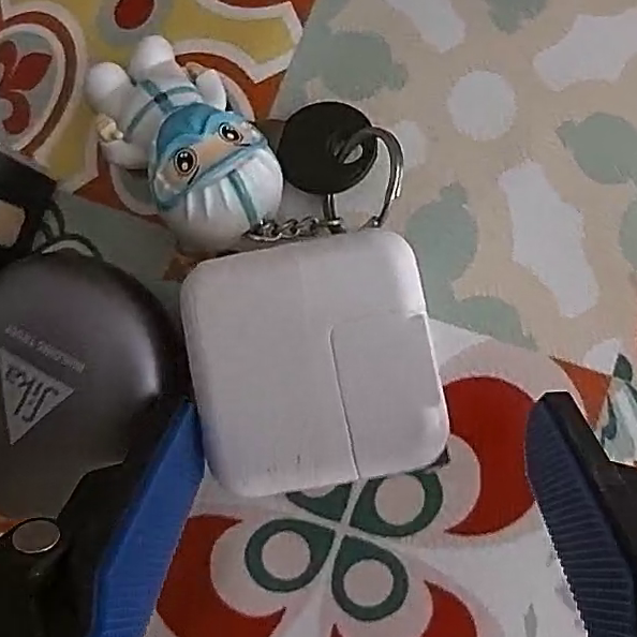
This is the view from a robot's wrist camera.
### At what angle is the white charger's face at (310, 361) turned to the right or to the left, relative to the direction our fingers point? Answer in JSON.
{"direction": "left", "degrees": 2}

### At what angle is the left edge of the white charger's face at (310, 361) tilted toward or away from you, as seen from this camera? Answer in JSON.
{"direction": "away", "degrees": 6}

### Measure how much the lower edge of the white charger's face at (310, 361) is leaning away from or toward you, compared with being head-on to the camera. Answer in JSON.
{"direction": "none", "degrees": 0}

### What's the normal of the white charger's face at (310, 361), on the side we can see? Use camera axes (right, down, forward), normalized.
(-0.09, -0.07, -0.99)

